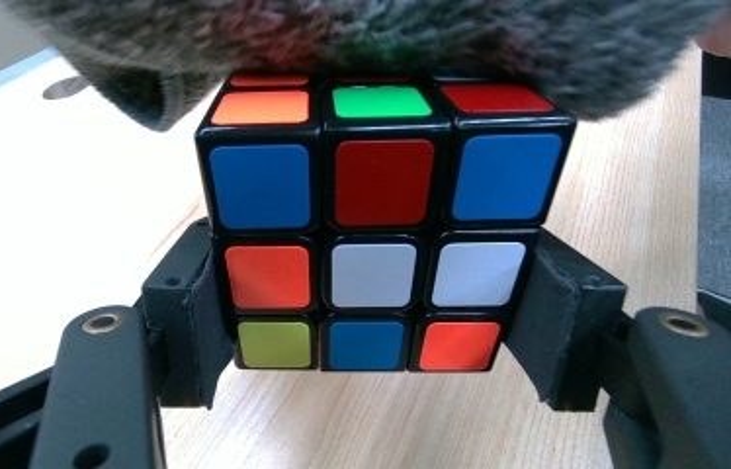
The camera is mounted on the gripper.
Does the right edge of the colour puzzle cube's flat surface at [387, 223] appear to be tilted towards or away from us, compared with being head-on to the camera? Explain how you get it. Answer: Normal (right, down, forward): [0.10, 0.52, -0.85]
Result: away
